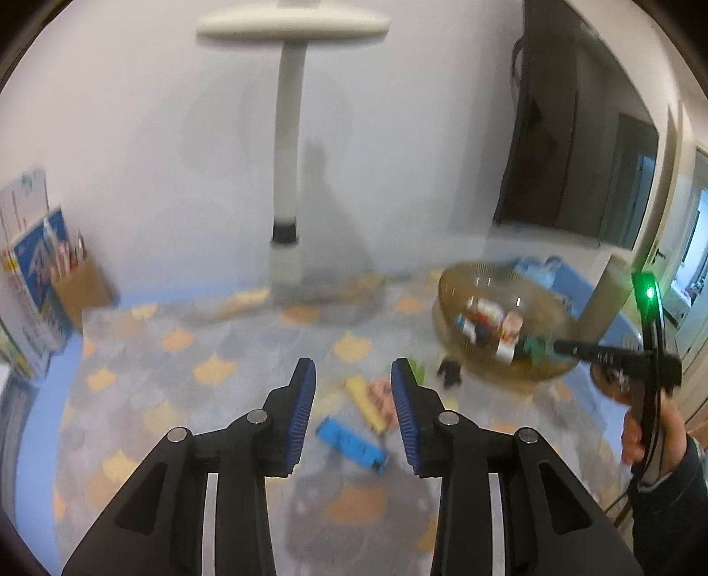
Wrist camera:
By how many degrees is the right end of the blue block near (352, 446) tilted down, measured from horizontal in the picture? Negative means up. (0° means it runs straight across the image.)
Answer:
34
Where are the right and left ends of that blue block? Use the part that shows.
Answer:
(385, 467) and (320, 423)
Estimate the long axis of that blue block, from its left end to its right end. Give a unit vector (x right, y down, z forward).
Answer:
x=0.81, y=0.41, z=-0.42
